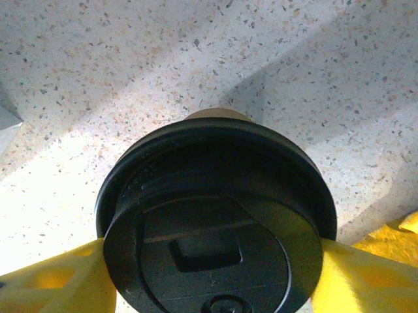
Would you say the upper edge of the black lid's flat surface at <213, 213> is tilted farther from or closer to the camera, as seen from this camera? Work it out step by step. Normal (right, down, forward): [-0.04, 0.42, -0.91]
Result: Closer.
